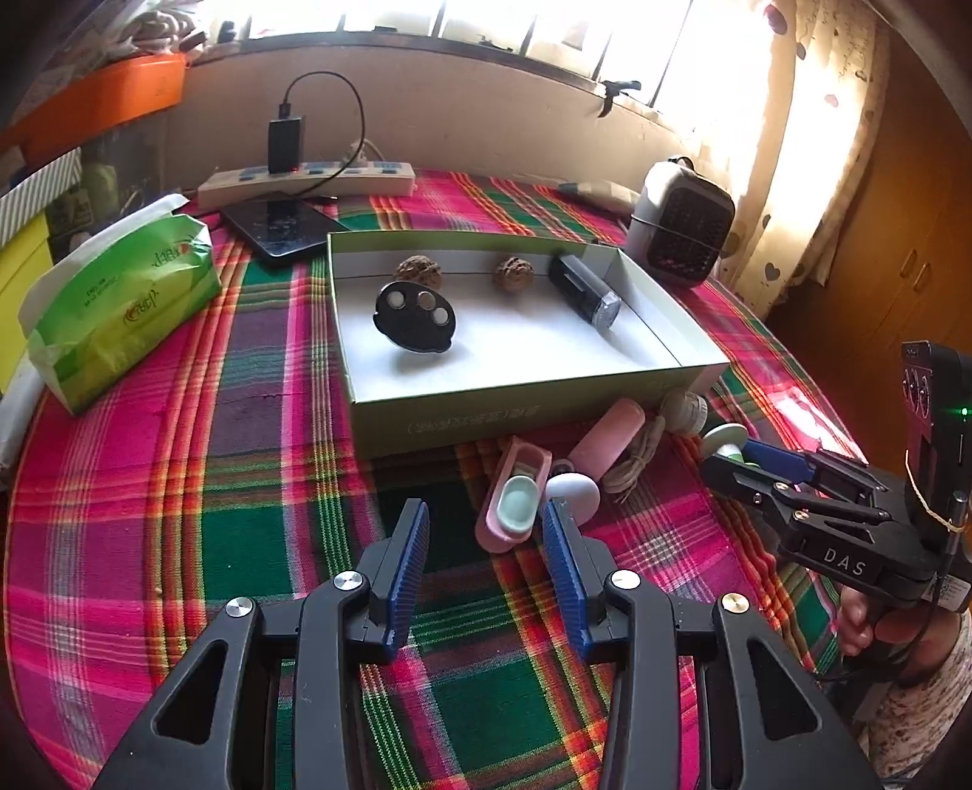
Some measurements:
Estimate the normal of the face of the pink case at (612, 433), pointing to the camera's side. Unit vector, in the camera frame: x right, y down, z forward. (0.19, -0.58, -0.79)
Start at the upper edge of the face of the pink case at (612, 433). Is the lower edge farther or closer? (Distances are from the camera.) closer
